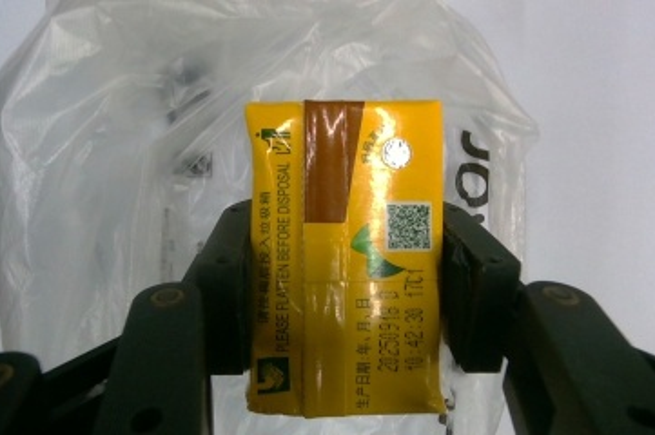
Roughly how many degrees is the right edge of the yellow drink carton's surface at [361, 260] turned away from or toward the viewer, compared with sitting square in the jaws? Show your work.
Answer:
Normal (right, down, forward): [0.11, -0.03, -0.99]
Line between the fingertips: [1.00, 0.01, 0.03]
Result: 5° away
